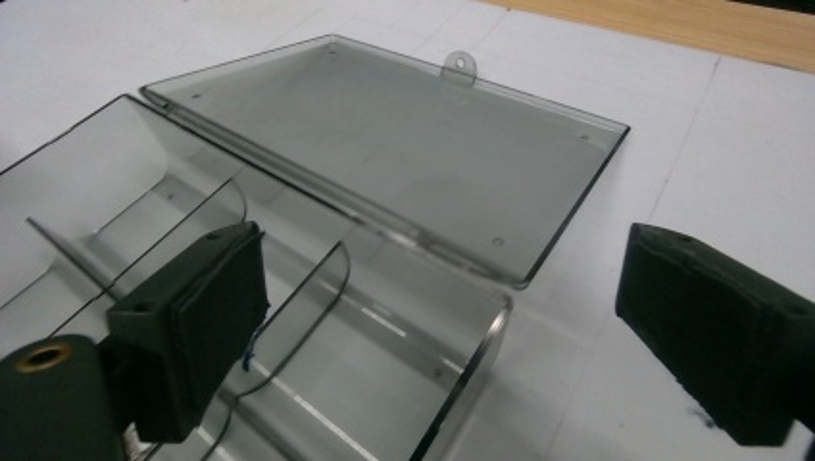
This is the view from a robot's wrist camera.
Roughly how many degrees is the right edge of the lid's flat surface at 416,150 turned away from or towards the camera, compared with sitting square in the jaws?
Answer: 6 deg towards
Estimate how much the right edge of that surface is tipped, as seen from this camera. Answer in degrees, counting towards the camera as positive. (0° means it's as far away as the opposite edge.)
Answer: 7
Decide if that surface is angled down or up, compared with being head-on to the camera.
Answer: up
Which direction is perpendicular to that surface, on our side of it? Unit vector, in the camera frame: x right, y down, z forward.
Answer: (-0.10, -0.56, -0.82)
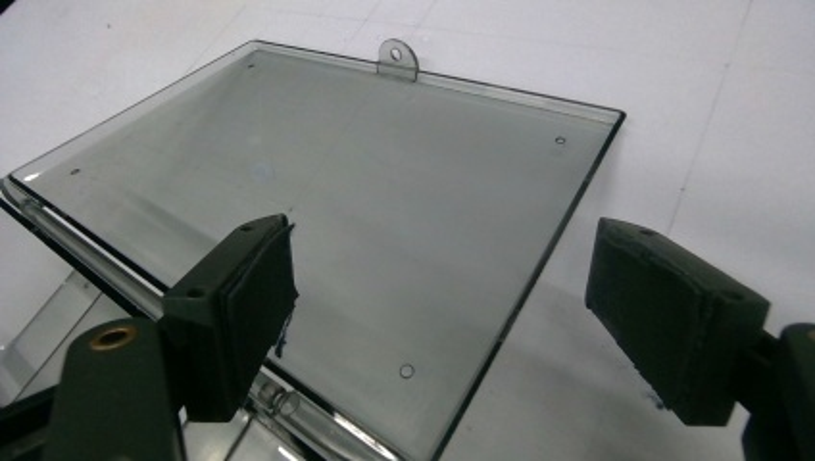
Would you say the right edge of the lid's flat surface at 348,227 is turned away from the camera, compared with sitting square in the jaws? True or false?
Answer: false
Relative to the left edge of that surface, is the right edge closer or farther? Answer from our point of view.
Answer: closer
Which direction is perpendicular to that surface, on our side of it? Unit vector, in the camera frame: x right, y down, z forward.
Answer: (-0.27, -0.45, -0.85)
